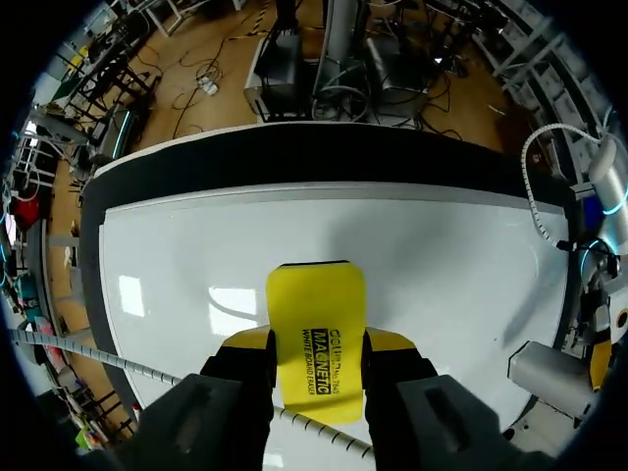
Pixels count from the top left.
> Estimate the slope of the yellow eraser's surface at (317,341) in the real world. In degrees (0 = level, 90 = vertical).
2°
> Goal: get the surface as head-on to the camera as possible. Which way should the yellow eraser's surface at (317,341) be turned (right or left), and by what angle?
turn it 2° right
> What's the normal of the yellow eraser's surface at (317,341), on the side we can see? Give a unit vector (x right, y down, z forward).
(-0.05, -0.08, -1.00)
